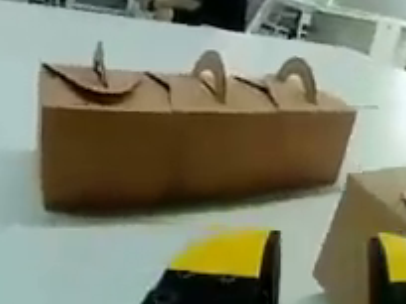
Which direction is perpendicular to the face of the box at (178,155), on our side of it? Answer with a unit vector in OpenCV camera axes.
x=0.41, y=0.47, z=-0.78

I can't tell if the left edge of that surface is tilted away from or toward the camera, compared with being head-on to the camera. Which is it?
Toward.

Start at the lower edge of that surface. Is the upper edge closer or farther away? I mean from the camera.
Closer.

